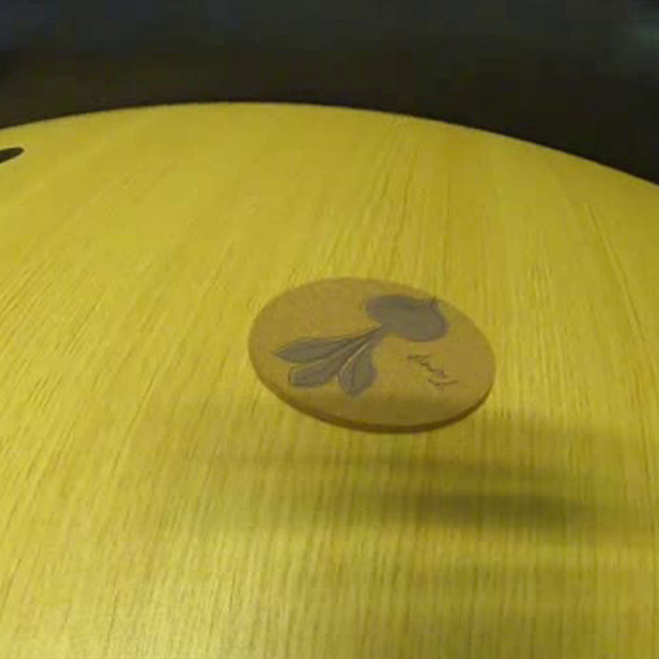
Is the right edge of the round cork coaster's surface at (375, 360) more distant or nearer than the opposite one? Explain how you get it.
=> Normal (right, down, forward): (0.09, -0.76, -0.65)
Result: More distant.
